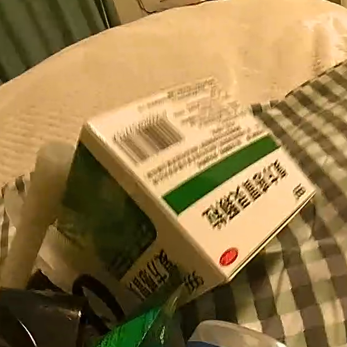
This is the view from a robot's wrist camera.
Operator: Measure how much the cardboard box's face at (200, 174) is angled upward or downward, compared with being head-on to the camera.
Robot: up by 35 degrees
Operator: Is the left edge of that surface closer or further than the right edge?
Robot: closer
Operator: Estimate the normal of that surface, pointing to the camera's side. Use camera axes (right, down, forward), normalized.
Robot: (0.37, -0.52, -0.77)
